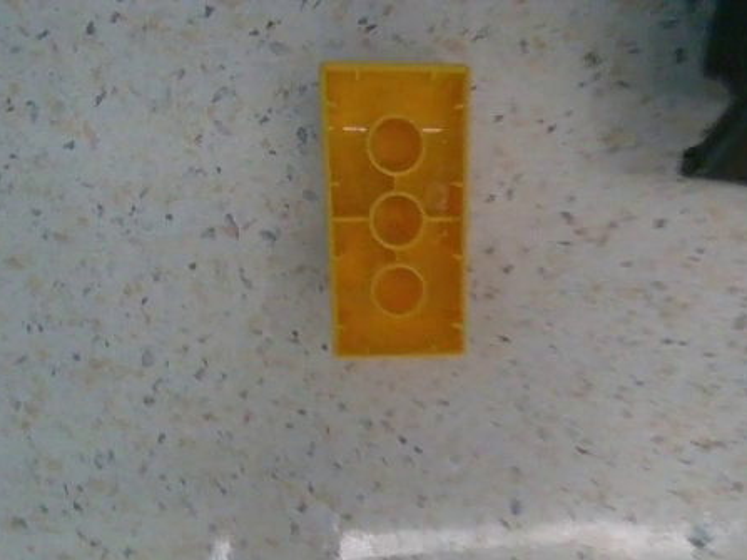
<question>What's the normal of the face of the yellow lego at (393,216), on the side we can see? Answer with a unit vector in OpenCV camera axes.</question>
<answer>(-0.01, 0.16, -0.99)</answer>
